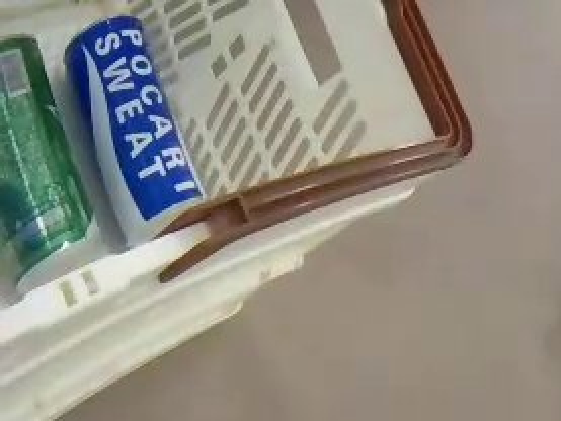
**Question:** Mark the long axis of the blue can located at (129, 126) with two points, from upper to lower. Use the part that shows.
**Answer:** (101, 21) and (164, 232)

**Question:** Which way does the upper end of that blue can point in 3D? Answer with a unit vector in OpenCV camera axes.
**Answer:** [-0.38, -0.90, 0.20]

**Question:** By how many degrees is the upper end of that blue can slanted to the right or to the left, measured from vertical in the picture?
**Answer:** 16° left

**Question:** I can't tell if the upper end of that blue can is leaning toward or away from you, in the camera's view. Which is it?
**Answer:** away

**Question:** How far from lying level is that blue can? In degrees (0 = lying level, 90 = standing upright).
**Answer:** 1°

